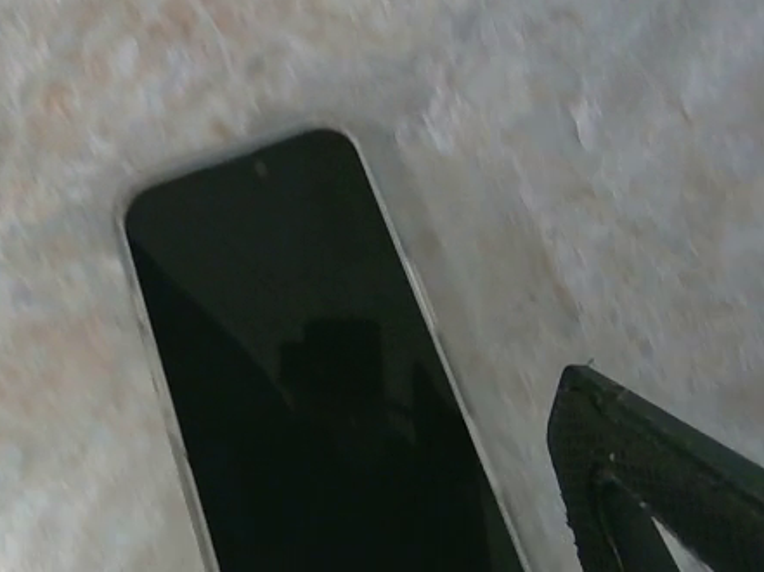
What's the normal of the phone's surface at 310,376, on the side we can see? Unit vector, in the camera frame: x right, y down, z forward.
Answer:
(0.08, -0.13, -0.99)
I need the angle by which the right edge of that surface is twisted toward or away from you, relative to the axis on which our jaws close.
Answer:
toward by 6°
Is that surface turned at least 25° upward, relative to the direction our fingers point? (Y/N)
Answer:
Y
